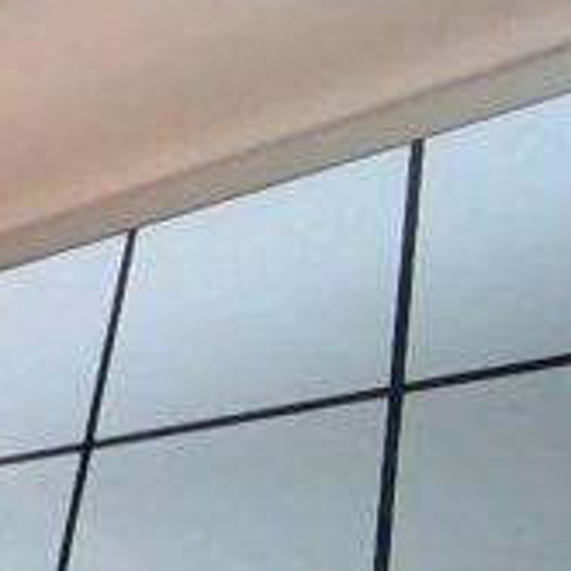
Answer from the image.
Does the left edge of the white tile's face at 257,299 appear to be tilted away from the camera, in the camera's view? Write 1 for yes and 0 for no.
1

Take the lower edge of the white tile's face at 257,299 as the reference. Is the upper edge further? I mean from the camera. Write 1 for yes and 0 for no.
1

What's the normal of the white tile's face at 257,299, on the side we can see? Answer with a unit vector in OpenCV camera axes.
[-0.48, -0.58, -0.66]

